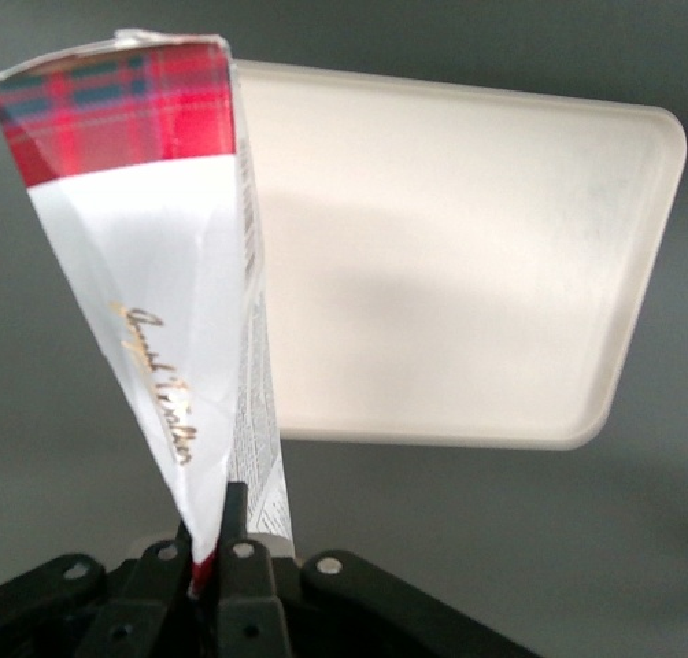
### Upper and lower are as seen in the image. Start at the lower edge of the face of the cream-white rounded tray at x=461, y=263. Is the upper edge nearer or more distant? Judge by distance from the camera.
Nearer

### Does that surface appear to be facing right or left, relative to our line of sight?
Right

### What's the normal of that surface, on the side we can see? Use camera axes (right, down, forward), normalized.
(0.21, 0.26, -0.94)

